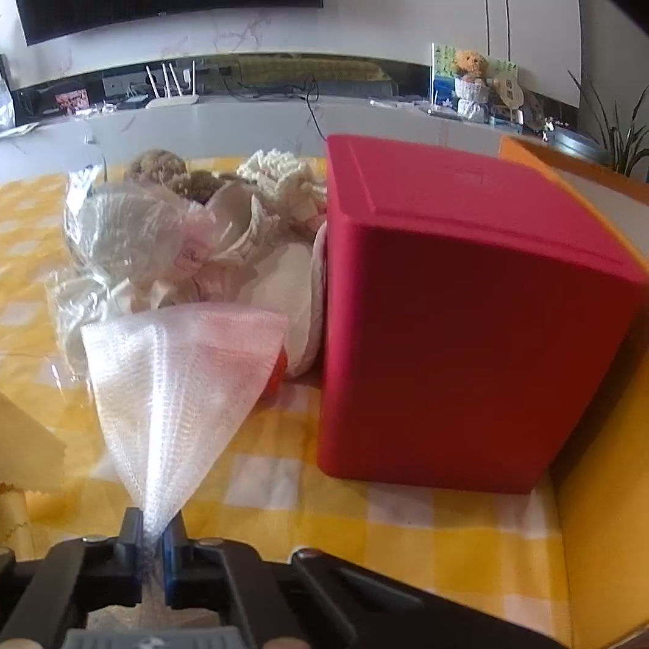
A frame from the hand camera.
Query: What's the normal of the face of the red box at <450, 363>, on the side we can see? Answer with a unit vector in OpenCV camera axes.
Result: (-0.01, 0.58, -0.81)
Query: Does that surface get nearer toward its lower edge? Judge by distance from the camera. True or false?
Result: false
